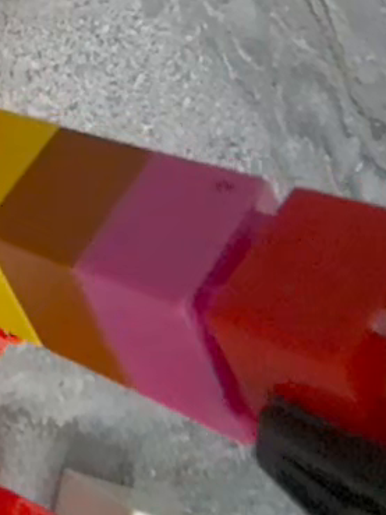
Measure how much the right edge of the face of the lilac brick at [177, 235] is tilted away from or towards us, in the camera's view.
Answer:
towards us by 9 degrees
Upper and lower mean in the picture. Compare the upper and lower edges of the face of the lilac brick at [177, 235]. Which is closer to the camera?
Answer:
the lower edge
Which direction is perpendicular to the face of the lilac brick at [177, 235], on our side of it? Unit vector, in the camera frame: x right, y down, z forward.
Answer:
x=-0.12, y=-0.58, z=-0.81
